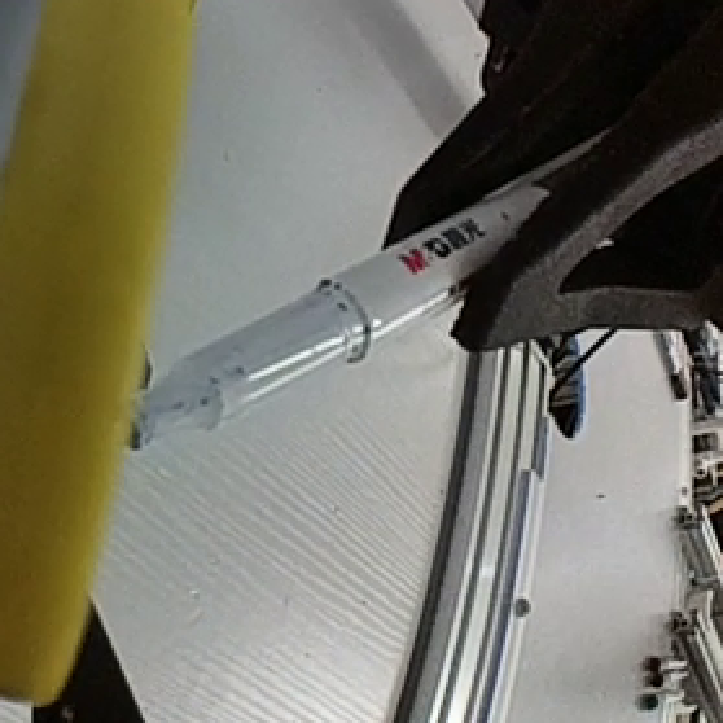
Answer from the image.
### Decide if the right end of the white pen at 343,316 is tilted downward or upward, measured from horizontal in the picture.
upward

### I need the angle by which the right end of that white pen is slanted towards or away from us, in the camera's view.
away from us by 40°

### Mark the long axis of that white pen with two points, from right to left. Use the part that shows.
553,193 and 126,427

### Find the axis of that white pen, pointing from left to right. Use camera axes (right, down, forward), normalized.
x=0.70, y=-0.40, z=0.59

